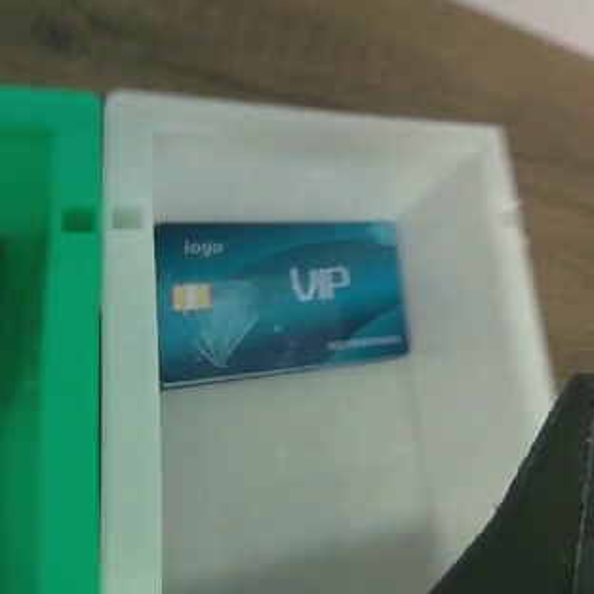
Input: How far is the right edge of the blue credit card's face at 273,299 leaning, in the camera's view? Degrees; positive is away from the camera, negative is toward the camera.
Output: 17
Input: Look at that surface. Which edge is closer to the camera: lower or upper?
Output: The lower edge.
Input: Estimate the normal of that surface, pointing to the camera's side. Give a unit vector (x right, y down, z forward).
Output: (0.30, -0.23, -0.93)
